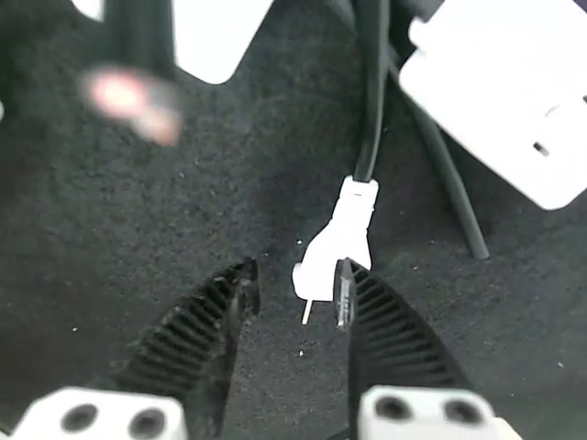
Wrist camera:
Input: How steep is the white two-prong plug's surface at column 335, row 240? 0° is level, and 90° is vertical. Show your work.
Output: Normal (right, down, forward): [0.04, 0.64, -0.77]
Up: [0.06, 0.64, -0.77]
Result: 1 deg.
